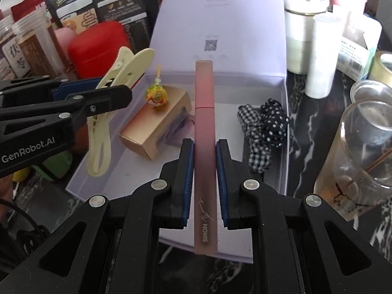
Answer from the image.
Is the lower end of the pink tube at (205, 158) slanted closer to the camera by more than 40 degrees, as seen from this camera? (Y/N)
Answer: N
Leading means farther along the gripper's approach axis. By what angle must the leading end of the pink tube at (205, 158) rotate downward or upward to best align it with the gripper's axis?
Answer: turn it downward by 41 degrees
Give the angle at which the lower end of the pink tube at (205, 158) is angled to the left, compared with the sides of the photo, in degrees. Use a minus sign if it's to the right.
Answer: -1
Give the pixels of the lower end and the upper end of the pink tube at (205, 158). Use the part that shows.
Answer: (206, 254) and (204, 60)
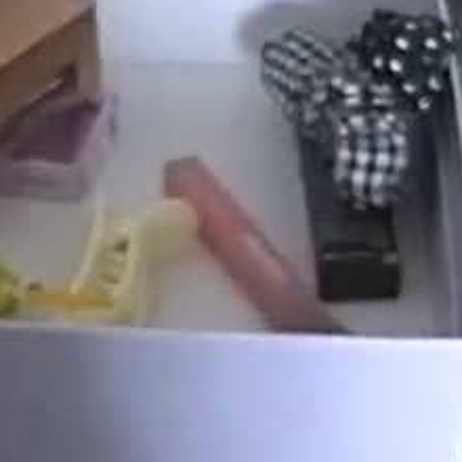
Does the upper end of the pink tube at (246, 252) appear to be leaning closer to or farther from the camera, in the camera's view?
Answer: farther from the camera
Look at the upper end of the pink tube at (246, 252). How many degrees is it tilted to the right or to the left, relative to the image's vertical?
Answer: to the left by 38 degrees
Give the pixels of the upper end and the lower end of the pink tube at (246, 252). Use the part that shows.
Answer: (172, 159) and (320, 346)
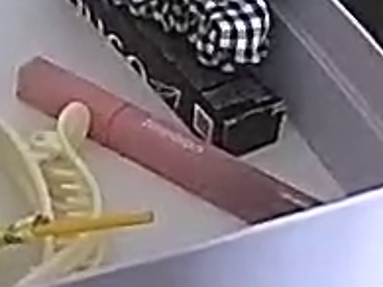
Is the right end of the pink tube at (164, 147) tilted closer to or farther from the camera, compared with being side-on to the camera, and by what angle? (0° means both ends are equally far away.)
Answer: closer to the camera by 21 degrees
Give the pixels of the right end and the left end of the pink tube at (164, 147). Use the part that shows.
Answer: (305, 230) and (21, 65)
